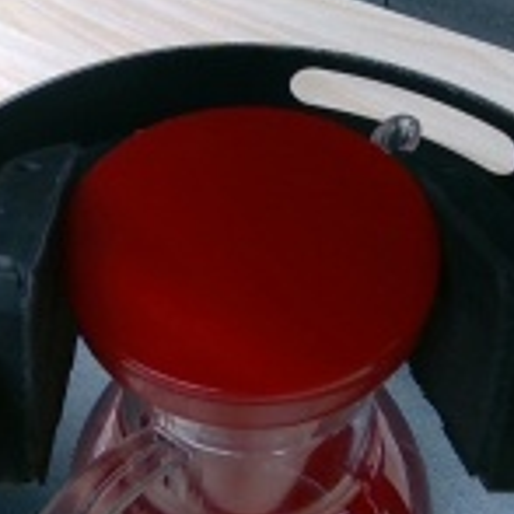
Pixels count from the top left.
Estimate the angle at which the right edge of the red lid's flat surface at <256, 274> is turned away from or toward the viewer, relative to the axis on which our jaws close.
3 degrees toward.
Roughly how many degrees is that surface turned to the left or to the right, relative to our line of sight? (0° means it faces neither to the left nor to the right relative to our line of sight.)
4 degrees right.
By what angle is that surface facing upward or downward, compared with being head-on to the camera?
37 degrees up.
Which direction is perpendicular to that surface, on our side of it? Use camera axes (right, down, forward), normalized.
(0.05, -0.61, -0.79)
